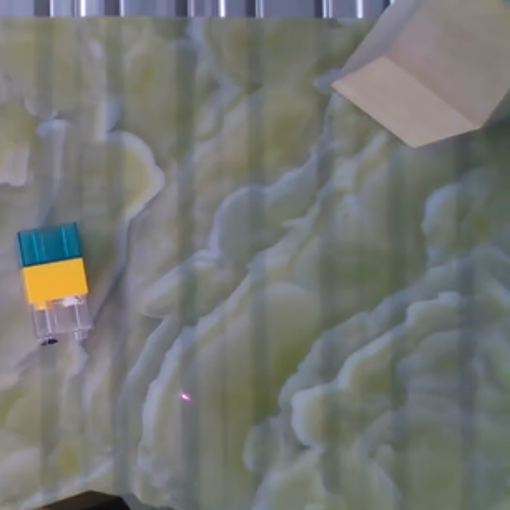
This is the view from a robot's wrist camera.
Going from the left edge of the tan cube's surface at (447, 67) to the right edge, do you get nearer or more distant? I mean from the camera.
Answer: More distant.
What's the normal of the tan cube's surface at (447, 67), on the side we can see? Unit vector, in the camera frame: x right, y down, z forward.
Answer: x=0.32, y=-0.03, z=-0.95
